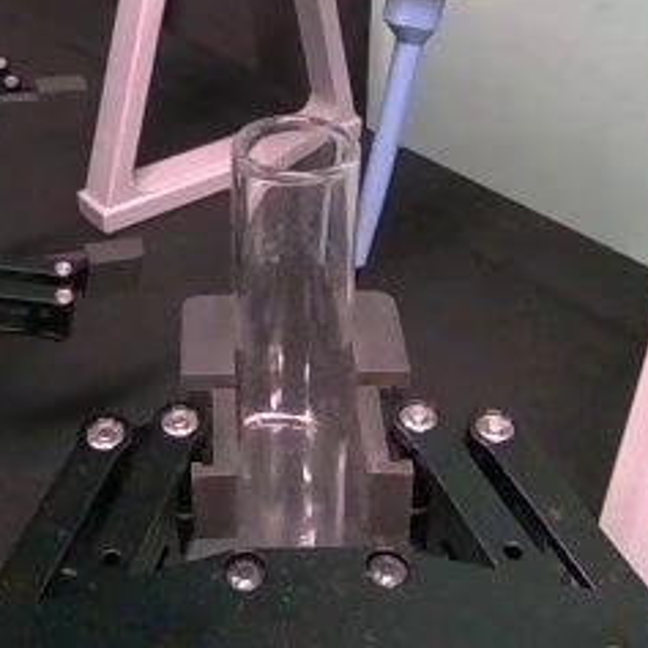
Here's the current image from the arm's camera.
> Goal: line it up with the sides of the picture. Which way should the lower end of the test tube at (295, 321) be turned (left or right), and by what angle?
Turn it 2 degrees left.
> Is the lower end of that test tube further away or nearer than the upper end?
Further away.
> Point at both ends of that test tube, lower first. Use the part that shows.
(303, 545) and (288, 119)
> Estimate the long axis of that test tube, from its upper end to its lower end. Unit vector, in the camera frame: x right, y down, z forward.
x=0.02, y=0.94, z=0.35
